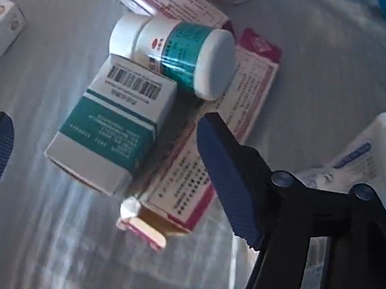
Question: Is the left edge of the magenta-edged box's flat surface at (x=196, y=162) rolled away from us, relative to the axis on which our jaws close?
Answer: yes

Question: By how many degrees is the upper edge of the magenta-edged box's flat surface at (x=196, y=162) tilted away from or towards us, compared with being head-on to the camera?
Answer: 8 degrees away

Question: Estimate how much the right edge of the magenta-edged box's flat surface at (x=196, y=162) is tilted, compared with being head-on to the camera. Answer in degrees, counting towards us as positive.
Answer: -8

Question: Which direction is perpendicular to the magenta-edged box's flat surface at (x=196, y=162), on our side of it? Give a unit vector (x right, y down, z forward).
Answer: [0.13, -0.19, -0.97]

